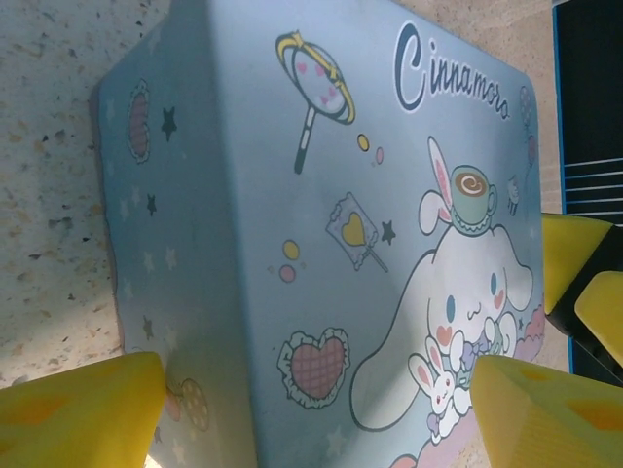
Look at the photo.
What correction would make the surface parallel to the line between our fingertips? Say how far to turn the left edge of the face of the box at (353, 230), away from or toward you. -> Turn it 44 degrees away from me.
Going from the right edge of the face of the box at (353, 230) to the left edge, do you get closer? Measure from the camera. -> Yep.
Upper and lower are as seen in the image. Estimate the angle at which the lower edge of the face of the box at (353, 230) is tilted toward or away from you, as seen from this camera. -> 2 degrees toward.
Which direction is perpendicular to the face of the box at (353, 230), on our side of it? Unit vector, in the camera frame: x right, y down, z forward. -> x=0.68, y=-0.02, z=-0.73
